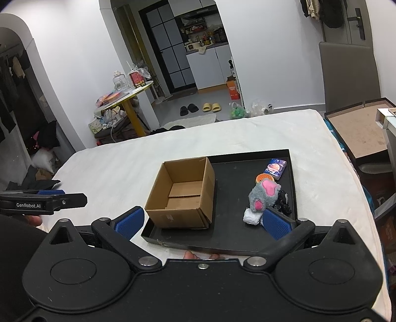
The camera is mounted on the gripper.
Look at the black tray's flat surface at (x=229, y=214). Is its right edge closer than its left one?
yes
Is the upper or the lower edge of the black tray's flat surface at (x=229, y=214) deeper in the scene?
upper
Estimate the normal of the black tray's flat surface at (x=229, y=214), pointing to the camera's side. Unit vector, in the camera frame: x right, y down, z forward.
[-0.31, -0.75, -0.59]
